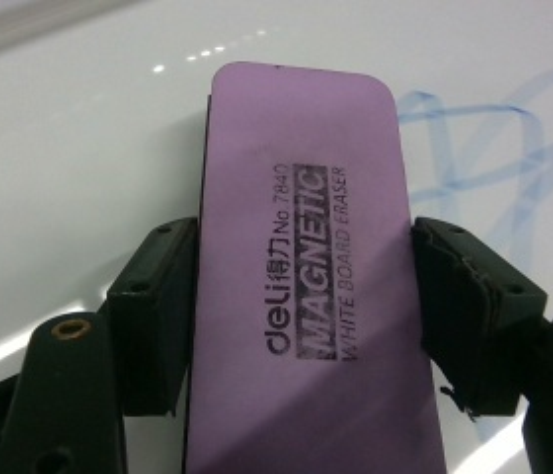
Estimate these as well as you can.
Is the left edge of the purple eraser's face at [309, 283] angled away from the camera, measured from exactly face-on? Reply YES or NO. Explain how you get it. Normal (right, down, forward): x=0.14, y=-0.38, z=-0.92
Result: NO
